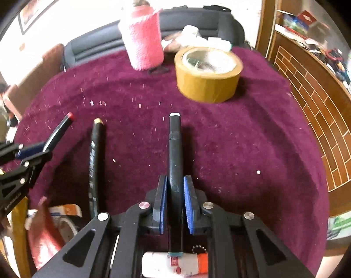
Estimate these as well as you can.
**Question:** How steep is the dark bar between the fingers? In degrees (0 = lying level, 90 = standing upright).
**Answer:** 0 deg

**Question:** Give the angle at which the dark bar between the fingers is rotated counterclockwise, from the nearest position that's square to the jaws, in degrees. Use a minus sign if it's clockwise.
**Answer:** 0

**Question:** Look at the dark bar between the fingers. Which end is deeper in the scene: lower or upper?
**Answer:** The upper end

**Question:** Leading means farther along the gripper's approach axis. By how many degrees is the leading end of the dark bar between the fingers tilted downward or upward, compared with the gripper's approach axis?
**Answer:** 46 deg upward

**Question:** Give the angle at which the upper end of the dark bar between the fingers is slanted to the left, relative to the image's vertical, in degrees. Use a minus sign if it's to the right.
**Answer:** 0

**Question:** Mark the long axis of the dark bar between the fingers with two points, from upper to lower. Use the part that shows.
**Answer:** (175, 113) and (175, 256)

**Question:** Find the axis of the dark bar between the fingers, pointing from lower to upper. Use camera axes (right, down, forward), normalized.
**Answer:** (0.00, -0.86, 0.51)

